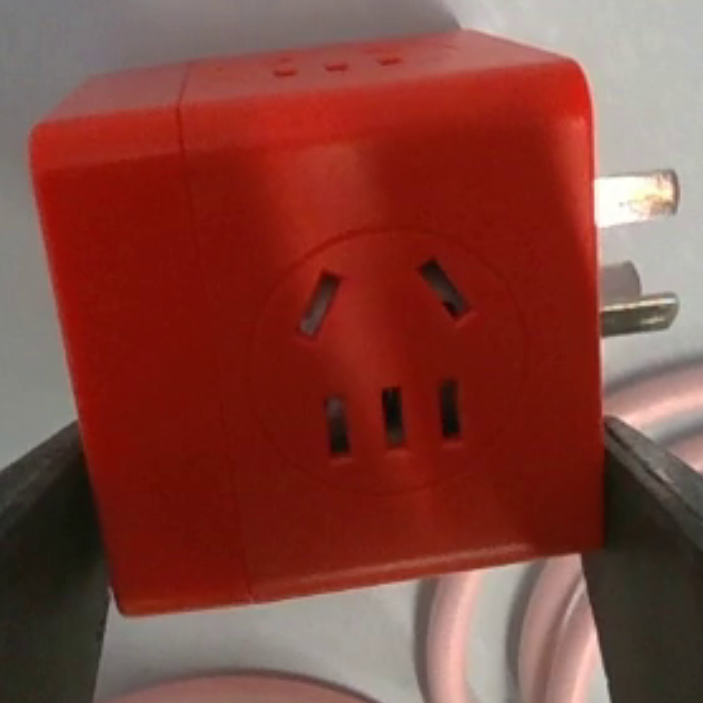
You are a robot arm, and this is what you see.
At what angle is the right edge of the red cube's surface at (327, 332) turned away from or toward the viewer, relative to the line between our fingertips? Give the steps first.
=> Normal (right, down, forward): (0.09, 0.29, -0.95)
Line between the fingertips: (1.00, 0.00, 0.00)
Result: 5° away
